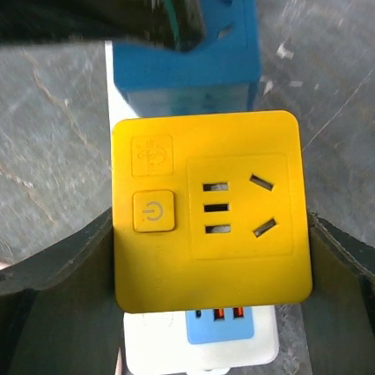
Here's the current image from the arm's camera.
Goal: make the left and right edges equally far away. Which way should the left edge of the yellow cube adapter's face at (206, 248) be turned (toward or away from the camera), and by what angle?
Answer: Turn it 1 degree toward the camera
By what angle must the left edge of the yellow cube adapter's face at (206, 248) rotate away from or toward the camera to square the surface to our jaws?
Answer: Turn it 1 degree away from the camera
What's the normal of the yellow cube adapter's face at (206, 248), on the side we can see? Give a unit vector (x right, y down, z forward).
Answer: (-0.07, -0.06, -1.00)
